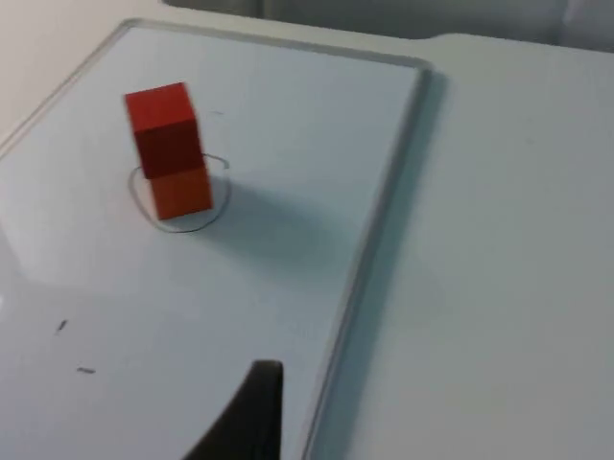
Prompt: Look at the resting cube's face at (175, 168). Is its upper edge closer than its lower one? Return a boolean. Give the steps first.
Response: Normal (right, down, forward): x=0.29, y=0.70, z=-0.65
Result: True

